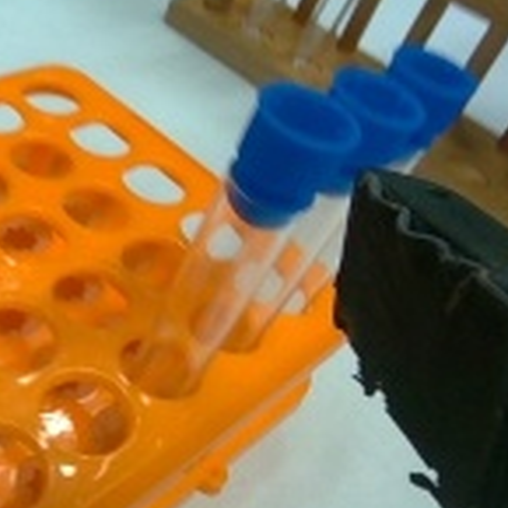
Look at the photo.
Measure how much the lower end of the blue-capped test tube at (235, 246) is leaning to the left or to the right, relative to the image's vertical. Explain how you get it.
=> Ends: lower (150, 395); upper (322, 94)
Result: Left by 30°
